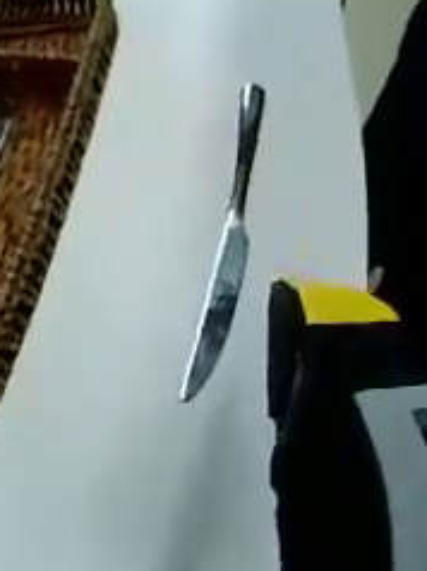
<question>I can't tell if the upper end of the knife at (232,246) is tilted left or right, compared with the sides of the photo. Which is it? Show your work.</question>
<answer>Ends: upper (252,84); lower (192,403)
Result: right</answer>
